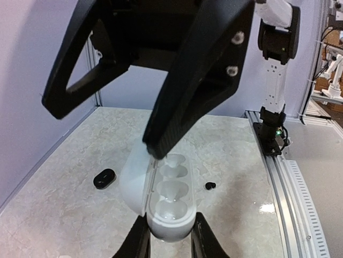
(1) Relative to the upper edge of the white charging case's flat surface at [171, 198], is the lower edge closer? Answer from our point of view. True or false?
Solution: true
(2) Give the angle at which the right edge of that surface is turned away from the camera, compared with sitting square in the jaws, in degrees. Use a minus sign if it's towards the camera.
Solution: 5
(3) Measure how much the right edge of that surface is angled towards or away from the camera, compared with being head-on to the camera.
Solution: 7 degrees away from the camera
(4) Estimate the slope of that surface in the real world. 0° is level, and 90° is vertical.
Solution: 6 degrees
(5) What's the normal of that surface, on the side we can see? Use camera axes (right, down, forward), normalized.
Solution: [0.10, -0.82, -0.56]
